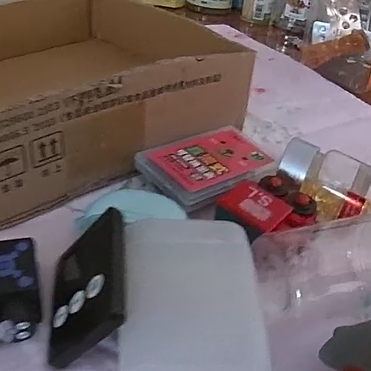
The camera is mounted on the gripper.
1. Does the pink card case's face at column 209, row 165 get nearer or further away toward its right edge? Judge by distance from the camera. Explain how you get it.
Normal (right, down, forward): (0.15, -0.78, -0.61)
Result: further away
